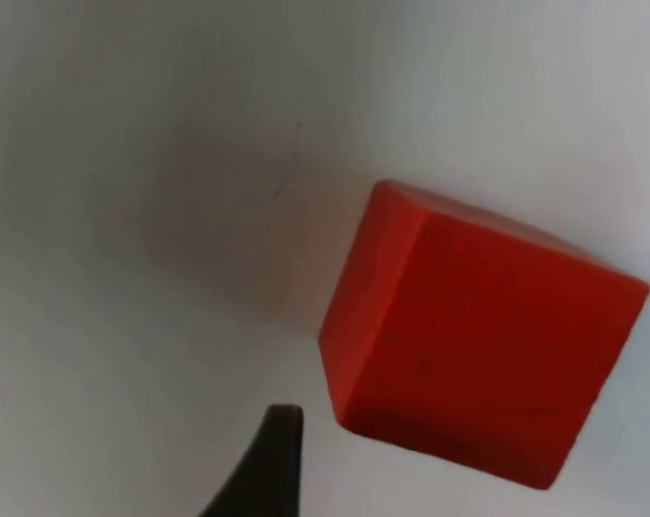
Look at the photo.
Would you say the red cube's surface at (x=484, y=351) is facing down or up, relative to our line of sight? Down.
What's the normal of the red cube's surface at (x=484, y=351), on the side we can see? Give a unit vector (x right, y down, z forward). (0.02, 0.21, -0.98)
